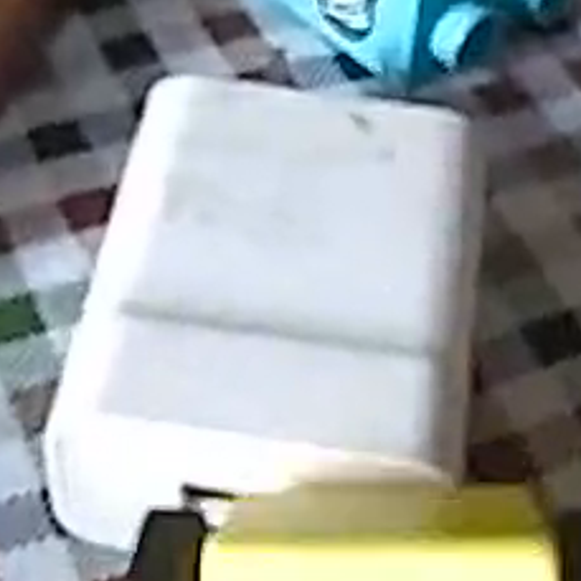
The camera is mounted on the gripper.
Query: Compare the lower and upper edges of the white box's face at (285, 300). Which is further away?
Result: upper
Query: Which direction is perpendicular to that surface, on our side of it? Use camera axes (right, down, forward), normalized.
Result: (0.05, -0.66, -0.75)
